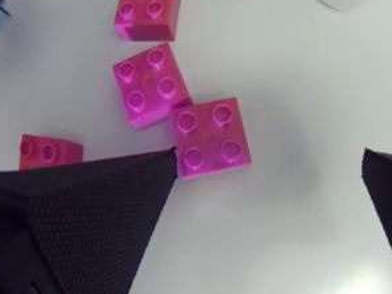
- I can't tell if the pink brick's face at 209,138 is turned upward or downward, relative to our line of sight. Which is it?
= upward
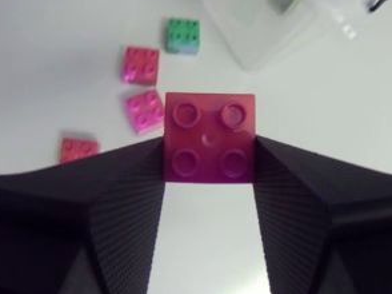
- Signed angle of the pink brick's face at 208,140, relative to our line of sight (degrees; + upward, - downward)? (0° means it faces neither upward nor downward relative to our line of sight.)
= -6
